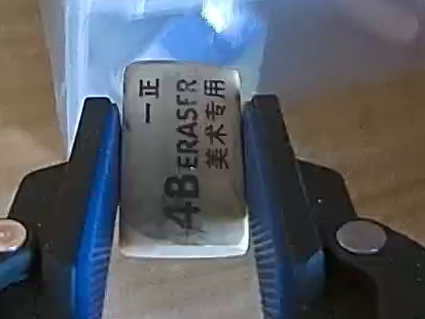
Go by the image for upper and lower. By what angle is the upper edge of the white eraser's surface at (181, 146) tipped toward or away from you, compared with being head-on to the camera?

Away by 19°.

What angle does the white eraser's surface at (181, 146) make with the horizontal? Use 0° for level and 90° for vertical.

14°.

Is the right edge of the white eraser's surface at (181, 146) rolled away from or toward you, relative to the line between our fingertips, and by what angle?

Toward by 1°.

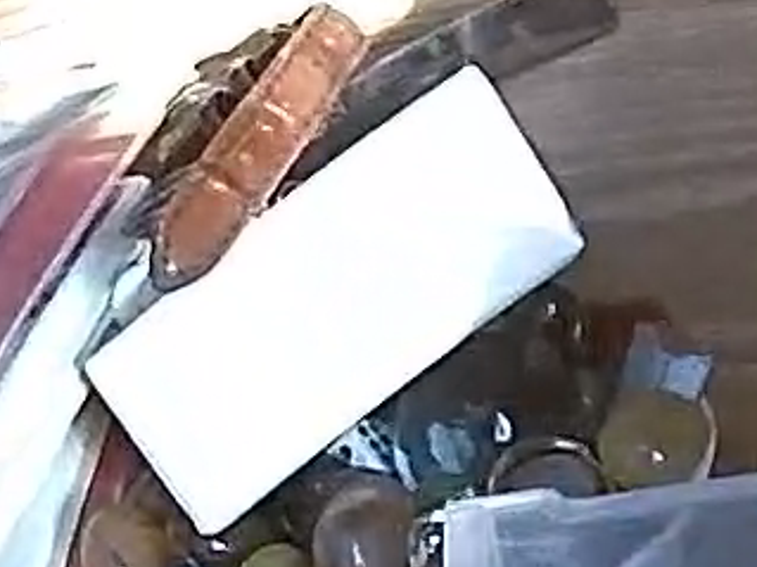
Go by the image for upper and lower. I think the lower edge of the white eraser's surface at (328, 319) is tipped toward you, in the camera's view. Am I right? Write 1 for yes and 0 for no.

0

